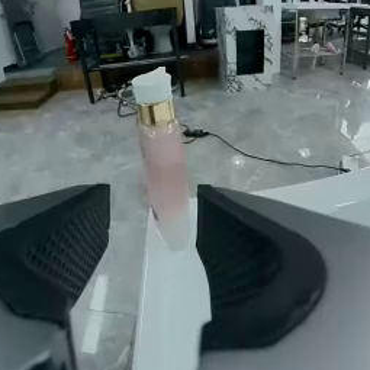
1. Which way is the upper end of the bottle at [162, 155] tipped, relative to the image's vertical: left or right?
Left.
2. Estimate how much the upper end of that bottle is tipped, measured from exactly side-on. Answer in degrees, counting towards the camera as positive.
36
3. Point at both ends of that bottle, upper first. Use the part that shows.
[148, 69] and [177, 249]
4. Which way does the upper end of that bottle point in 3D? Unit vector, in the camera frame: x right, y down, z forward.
[-0.09, -0.78, -0.62]
